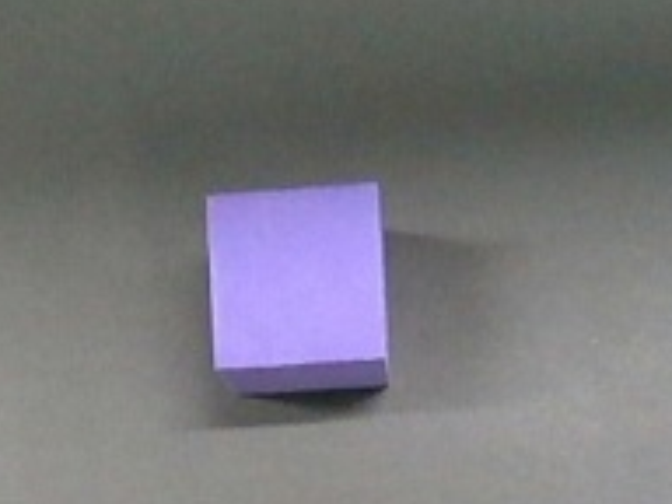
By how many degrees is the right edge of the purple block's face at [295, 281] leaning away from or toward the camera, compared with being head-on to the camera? 5° toward the camera
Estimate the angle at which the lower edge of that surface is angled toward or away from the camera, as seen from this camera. 13° toward the camera
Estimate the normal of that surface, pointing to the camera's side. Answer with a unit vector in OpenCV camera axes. [-0.07, -0.25, -0.97]
